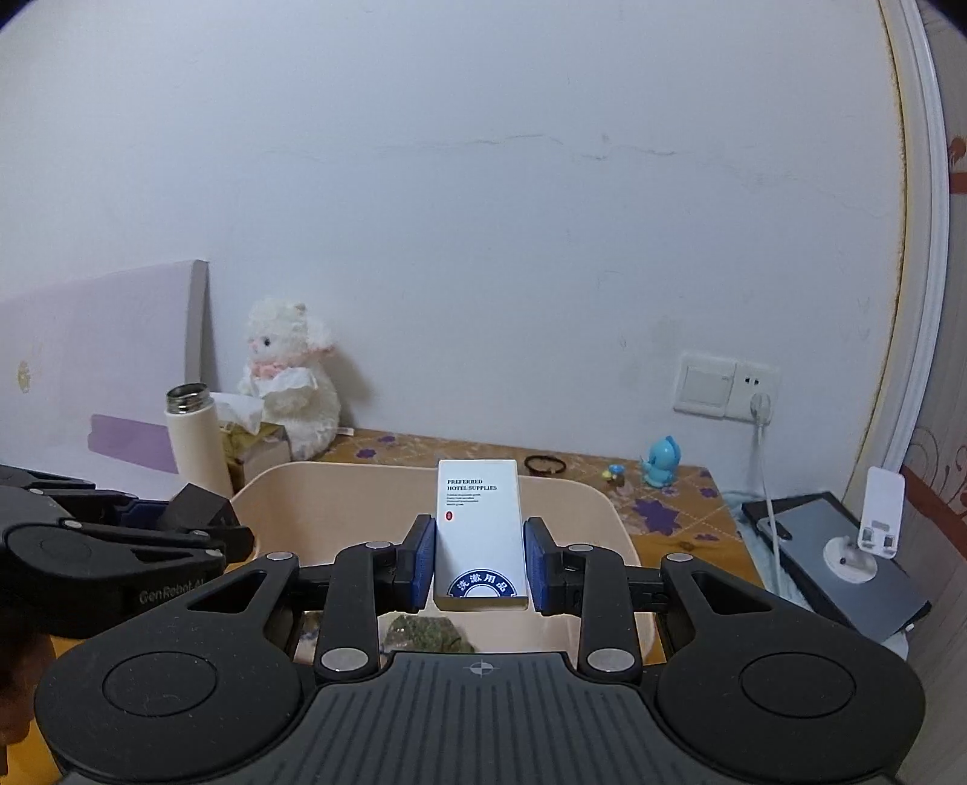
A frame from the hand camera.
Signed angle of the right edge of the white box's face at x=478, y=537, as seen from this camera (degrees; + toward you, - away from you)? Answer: 2
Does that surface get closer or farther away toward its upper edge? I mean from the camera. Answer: farther away
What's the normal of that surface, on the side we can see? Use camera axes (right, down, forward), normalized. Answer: x=-0.02, y=-0.69, z=-0.73
